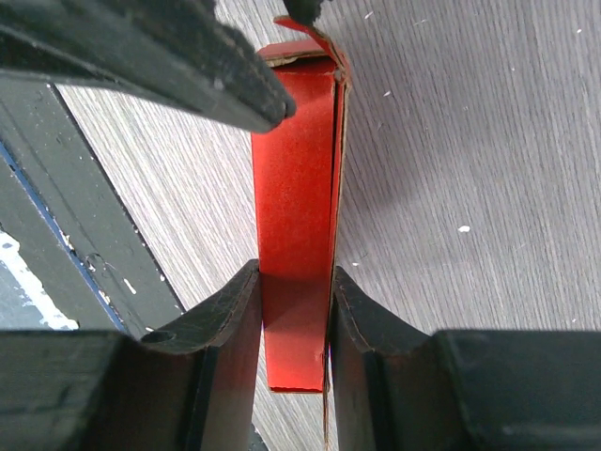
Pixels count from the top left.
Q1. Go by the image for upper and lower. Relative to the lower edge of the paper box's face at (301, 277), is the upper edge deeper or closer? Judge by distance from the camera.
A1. Closer

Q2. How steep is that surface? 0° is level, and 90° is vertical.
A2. 4°

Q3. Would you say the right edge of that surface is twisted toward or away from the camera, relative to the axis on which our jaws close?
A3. Toward

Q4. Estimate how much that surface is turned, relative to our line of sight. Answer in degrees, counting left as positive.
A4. 10

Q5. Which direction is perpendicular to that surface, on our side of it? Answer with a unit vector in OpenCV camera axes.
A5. x=-0.15, y=0.45, z=-0.88

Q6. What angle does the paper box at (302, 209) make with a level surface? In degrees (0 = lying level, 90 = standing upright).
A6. 3°

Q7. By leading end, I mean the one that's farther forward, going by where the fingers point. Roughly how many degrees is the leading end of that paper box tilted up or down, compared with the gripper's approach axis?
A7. Up by 69°

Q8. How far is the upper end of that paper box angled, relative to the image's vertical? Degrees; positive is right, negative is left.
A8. 4

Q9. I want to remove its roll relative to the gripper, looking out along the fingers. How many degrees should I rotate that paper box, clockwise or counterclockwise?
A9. Turn it counterclockwise by 4°

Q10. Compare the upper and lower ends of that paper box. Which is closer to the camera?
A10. Upper

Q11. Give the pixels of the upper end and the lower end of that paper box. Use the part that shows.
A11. (316, 19) and (288, 391)

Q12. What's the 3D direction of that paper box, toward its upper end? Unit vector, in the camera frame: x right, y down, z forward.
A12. x=0.07, y=-0.87, z=-0.49

